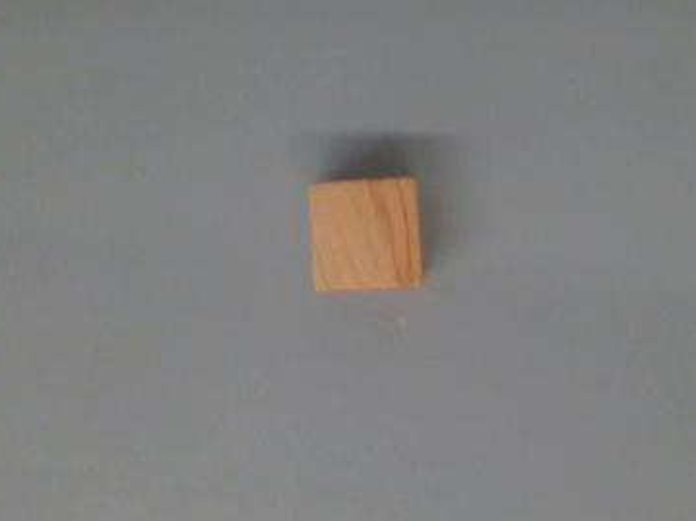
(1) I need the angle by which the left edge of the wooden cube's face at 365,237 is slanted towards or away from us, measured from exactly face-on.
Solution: away by 2 degrees
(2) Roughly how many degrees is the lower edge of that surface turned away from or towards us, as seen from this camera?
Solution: 0 degrees
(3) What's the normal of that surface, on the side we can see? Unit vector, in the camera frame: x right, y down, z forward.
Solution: x=-0.05, y=0.02, z=-1.00
